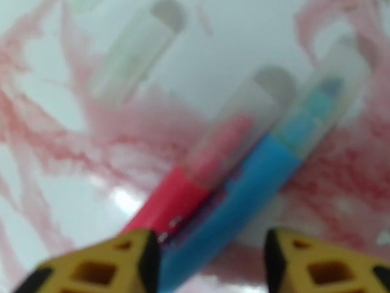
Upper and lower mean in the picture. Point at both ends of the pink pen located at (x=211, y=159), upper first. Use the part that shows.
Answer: (x=284, y=71) and (x=135, y=244)
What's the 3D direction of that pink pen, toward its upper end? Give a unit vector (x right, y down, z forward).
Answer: (0.65, -0.76, -0.02)
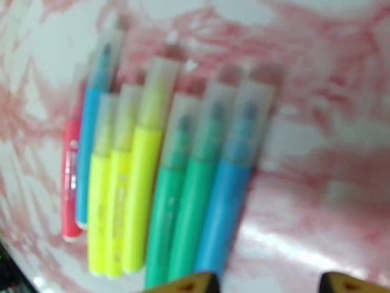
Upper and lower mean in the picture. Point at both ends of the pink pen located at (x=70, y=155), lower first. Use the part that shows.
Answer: (x=69, y=241) and (x=82, y=69)
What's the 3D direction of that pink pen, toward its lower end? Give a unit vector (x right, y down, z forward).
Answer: (-0.23, 0.94, 0.27)
